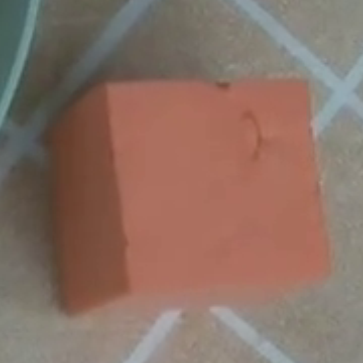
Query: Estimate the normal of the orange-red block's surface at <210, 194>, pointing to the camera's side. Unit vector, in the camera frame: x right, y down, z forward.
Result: [0.35, -0.17, -0.92]
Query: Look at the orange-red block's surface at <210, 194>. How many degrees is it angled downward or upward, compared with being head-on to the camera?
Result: 10° up
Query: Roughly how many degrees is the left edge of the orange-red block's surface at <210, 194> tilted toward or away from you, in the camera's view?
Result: 22° toward
